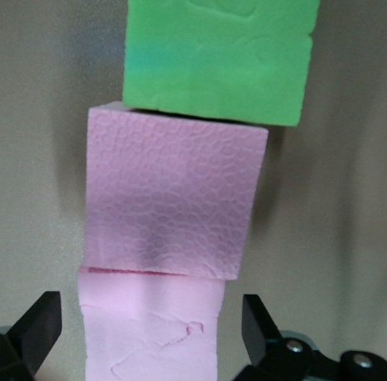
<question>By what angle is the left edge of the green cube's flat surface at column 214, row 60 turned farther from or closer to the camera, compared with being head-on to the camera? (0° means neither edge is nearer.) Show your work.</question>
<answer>Normal (right, down, forward): x=0.11, y=0.23, z=-0.97
Result: Closer by 10 deg</answer>
